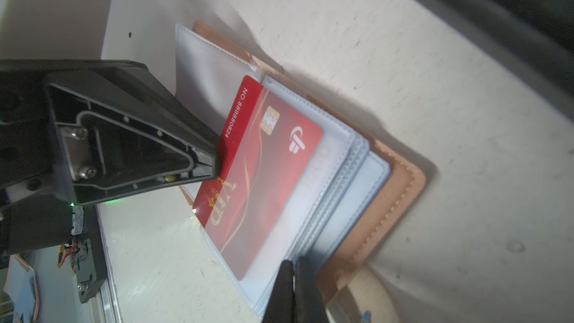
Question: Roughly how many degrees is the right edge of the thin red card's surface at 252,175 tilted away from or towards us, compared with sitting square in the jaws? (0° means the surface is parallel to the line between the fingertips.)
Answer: 35° towards us.

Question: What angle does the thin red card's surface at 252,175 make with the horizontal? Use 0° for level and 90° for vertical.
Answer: 2°.

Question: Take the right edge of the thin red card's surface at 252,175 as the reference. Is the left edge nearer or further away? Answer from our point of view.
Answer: Further away.

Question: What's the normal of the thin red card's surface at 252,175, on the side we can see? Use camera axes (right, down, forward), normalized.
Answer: (-0.54, 0.04, -0.84)

